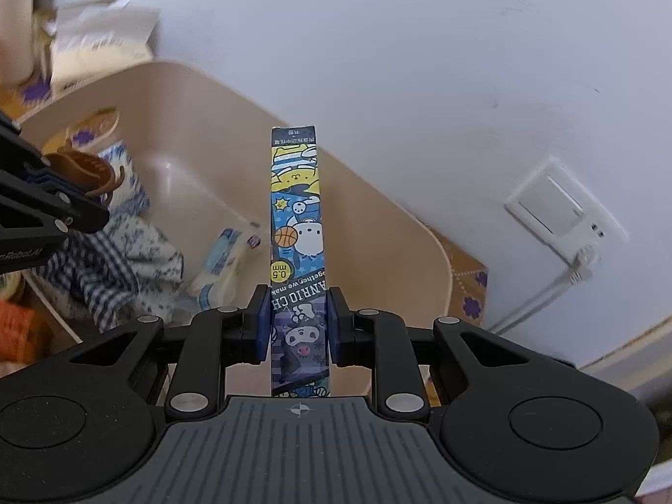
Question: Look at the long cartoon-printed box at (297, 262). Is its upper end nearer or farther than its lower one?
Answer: Farther

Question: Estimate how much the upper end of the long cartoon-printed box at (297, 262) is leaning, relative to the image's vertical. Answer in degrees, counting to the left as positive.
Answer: 1

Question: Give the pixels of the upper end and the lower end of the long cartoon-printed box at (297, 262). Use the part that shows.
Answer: (296, 126) and (299, 397)

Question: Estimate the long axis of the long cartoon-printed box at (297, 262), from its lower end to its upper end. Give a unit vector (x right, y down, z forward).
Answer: [-0.05, -0.92, 0.38]

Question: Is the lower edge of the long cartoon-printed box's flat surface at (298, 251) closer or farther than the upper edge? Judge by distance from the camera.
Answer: Closer

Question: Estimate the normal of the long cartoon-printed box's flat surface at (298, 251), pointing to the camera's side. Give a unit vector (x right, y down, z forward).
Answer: [0.05, -0.38, -0.92]

